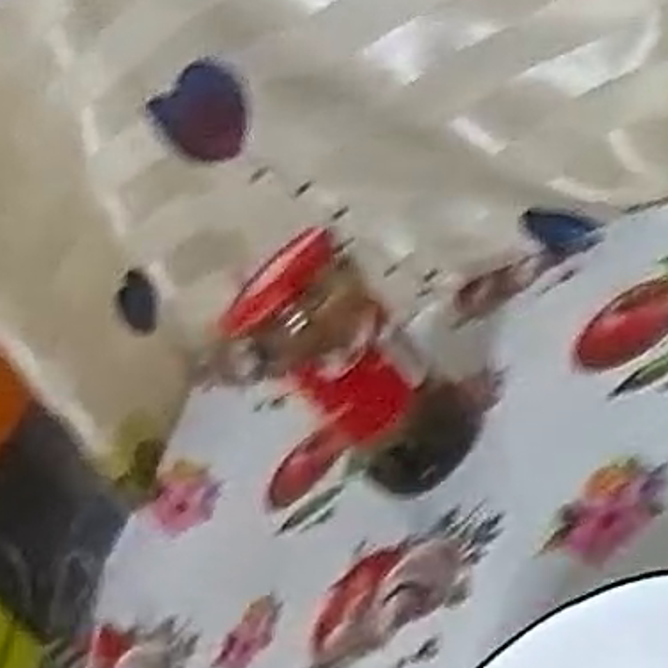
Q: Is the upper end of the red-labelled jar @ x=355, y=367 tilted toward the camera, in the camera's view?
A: yes
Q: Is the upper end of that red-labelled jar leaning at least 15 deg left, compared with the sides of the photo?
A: yes
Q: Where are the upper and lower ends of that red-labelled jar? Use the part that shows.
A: x=268, y=259 and x=446, y=475
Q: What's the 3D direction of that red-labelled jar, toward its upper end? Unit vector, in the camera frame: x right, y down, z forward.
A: x=-0.62, y=-0.72, z=-0.30
